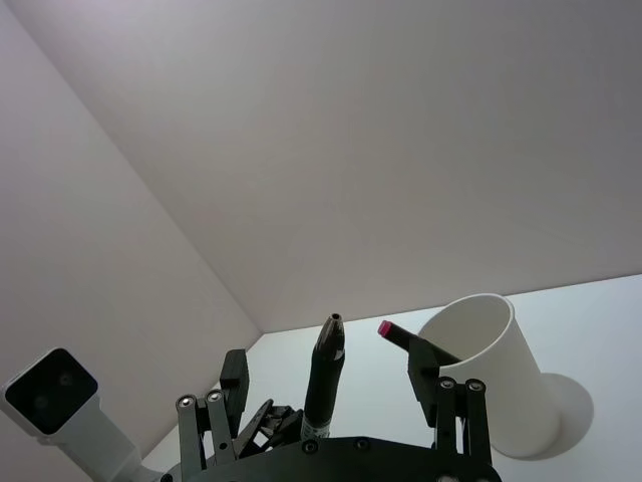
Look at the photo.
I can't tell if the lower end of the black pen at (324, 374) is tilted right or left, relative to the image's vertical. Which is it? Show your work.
Ends: lower (313, 441); upper (335, 313)
Result: Left.
